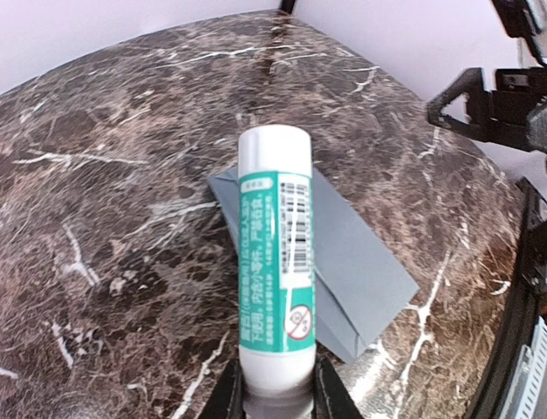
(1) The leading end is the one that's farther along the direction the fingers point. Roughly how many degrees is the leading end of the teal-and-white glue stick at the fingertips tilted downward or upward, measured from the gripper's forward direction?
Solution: upward by 57 degrees
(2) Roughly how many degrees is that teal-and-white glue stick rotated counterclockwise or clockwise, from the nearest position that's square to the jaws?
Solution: counterclockwise by 1 degree
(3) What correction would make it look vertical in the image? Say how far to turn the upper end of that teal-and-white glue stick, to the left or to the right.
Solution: turn it to the right by 2 degrees
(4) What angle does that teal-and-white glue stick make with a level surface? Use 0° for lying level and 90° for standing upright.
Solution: 23 degrees
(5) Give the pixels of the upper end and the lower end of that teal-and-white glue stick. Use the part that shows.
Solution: [271, 125] and [279, 398]
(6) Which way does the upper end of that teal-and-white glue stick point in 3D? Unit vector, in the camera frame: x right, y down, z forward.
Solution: x=-0.03, y=-0.99, z=0.16
